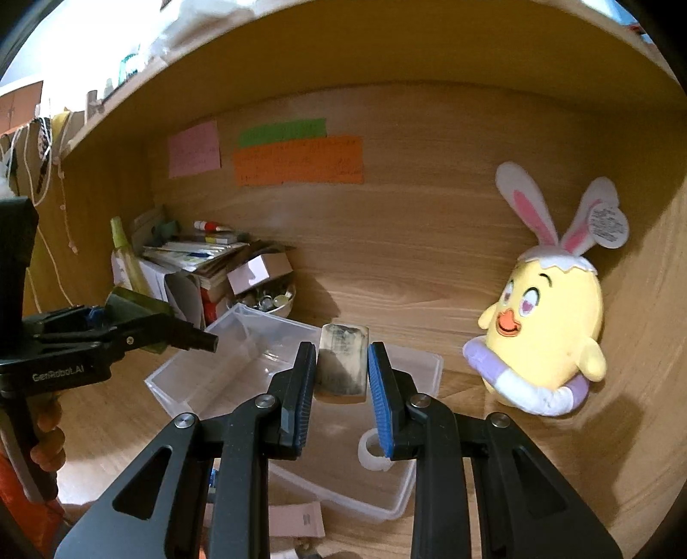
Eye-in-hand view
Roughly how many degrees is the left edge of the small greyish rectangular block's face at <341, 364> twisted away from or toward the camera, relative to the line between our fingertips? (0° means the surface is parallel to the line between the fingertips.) 2° toward
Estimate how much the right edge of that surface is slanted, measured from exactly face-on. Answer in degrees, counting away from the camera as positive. 3
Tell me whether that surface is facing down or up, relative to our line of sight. up
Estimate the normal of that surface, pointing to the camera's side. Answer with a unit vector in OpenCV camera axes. (0.05, -0.63, -0.78)
